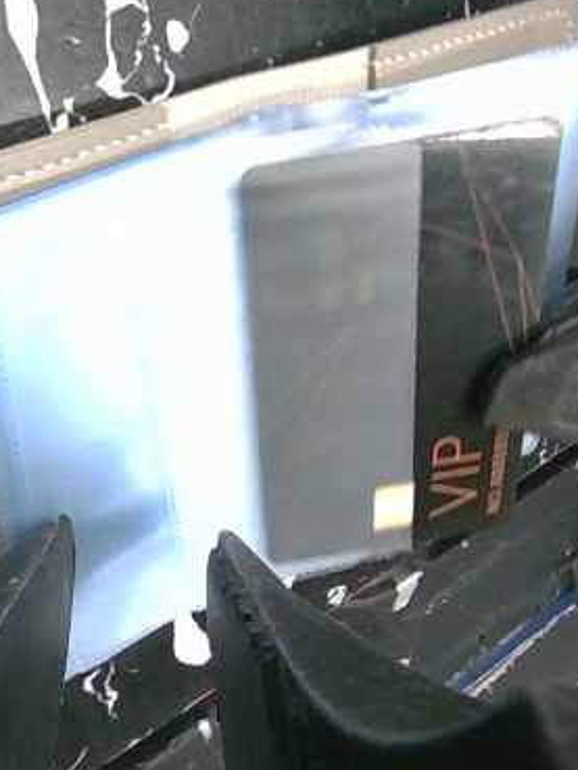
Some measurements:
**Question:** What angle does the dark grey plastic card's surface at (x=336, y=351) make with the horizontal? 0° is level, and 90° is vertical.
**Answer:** 30 deg

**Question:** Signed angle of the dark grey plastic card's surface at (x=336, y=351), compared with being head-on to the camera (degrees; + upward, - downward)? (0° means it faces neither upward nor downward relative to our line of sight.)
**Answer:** -27

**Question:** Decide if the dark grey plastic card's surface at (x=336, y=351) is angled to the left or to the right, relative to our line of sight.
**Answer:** To the right

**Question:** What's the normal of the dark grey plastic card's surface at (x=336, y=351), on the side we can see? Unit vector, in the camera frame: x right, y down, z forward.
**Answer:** x=0.20, y=0.48, z=-0.86

